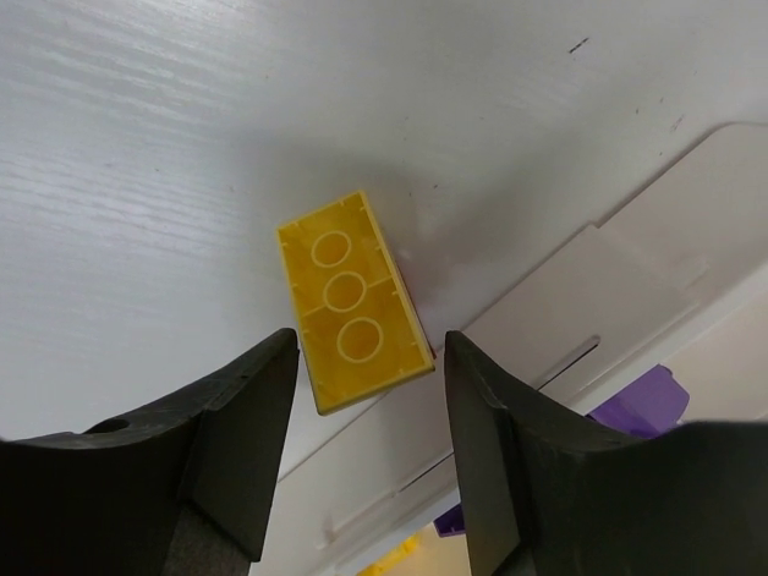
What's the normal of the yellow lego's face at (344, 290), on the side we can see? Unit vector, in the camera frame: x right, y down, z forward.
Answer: (-0.28, -0.45, -0.85)
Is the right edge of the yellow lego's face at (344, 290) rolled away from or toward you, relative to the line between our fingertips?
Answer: Toward me
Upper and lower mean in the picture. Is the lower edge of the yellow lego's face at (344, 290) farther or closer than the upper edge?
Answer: Closer
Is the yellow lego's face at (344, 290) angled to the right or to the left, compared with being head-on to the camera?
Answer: To the left
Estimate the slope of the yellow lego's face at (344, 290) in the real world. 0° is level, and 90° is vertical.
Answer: 64 degrees
